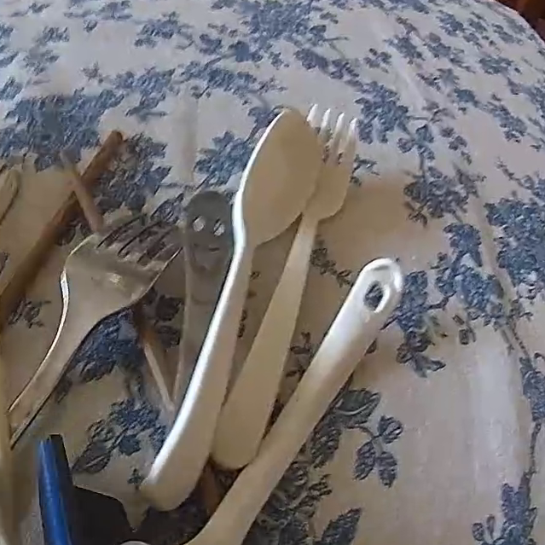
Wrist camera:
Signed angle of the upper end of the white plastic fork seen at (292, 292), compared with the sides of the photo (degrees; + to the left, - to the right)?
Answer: -20
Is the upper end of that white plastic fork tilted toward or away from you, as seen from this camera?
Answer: away
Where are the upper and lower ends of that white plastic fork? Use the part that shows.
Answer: (345, 114) and (217, 462)
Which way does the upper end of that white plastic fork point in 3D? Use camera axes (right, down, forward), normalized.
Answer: x=0.29, y=-0.66, z=0.69
